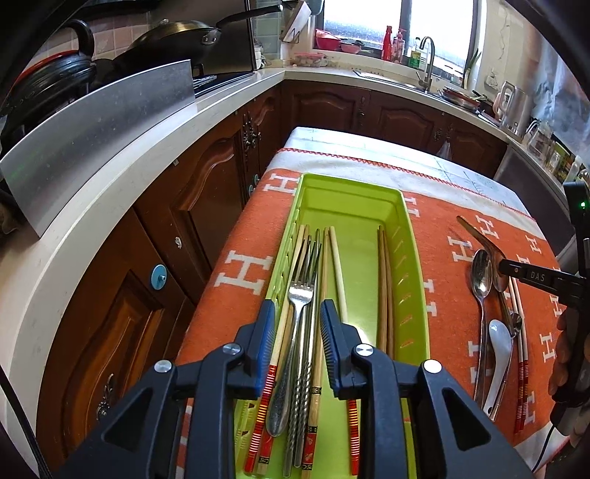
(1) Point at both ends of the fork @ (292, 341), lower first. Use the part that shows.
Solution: (273, 436) and (309, 243)
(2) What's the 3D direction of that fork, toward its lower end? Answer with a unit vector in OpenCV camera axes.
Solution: x=-0.17, y=0.72, z=-0.67
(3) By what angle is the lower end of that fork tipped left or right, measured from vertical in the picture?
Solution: 11° left
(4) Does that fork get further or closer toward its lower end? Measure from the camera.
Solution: closer
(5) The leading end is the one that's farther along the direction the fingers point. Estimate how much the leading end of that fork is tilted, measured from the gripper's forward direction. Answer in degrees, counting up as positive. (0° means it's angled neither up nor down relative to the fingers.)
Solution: 35
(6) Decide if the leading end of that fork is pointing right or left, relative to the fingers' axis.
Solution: right
